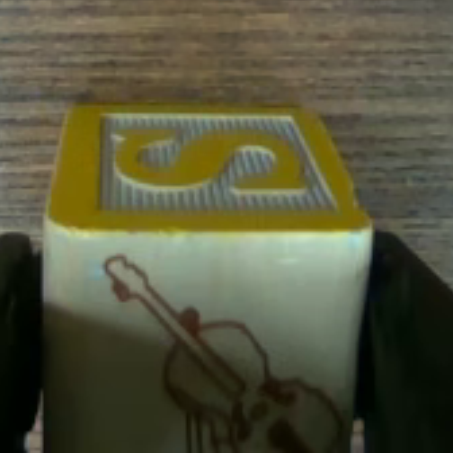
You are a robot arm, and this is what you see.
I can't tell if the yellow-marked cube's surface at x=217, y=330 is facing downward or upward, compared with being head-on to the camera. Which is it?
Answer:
Down
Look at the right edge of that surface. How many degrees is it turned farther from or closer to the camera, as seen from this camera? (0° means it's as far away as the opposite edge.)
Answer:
Farther by 4°
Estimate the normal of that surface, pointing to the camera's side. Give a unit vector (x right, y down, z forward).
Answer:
(0.07, 0.47, -0.88)
